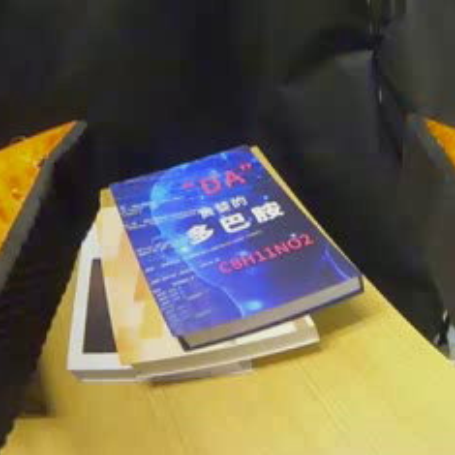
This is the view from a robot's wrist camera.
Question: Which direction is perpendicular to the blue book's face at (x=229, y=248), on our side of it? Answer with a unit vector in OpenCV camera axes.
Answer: (-0.26, -0.65, -0.72)

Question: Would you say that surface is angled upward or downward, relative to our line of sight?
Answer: Upward

